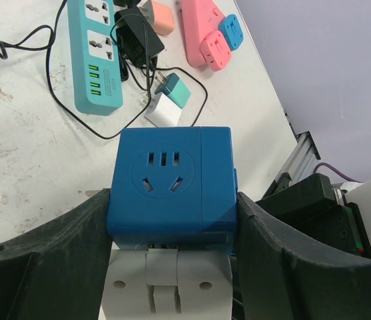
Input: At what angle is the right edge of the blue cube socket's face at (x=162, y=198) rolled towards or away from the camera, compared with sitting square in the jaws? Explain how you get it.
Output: Normal (right, down, forward): x=-0.04, y=-0.51, z=-0.86
Line between the fingertips: x=1.00, y=0.01, z=0.00
Result: 2° towards
